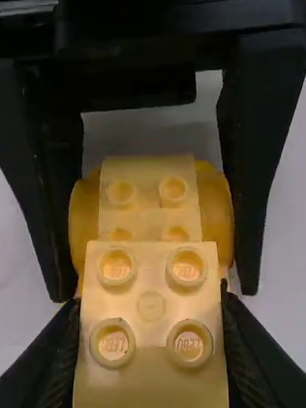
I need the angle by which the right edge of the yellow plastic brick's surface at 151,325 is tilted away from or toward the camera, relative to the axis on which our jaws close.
1° toward
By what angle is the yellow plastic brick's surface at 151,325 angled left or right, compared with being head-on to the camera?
1° left
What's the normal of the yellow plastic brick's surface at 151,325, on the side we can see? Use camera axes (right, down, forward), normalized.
[-0.02, -0.43, -0.90]
